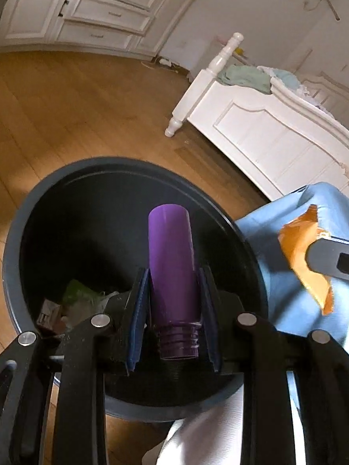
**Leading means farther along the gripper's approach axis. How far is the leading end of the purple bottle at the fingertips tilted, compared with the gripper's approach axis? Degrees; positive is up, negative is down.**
44

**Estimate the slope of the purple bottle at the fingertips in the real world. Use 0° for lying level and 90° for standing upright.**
9°.

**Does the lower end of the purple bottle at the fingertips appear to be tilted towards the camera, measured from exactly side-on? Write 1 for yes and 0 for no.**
1

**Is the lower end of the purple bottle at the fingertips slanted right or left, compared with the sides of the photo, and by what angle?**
3° right.

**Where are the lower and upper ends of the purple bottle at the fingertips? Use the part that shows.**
x=177, y=359 and x=170, y=204

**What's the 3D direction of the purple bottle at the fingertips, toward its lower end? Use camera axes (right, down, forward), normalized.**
[0.05, 0.89, -0.44]

